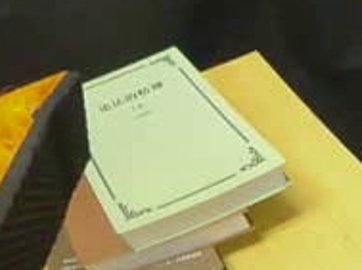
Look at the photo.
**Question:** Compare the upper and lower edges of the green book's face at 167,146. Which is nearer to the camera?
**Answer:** Lower

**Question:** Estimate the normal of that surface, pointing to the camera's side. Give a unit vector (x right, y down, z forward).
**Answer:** [-0.32, -0.58, -0.75]

